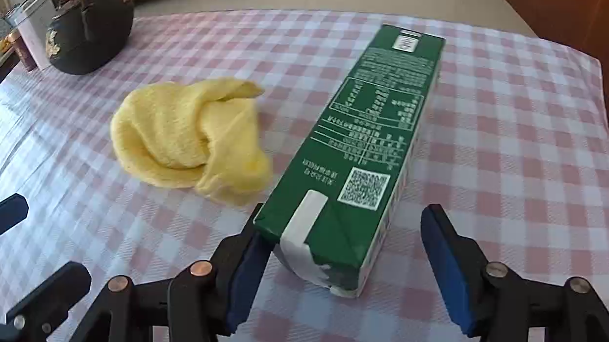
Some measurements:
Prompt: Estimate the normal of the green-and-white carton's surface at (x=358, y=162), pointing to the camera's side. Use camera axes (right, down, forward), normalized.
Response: (-0.13, -0.51, -0.85)

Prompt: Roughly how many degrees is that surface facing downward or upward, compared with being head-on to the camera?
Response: Up by 32°.

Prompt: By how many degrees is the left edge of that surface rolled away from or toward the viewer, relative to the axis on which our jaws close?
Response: Away by 1°.

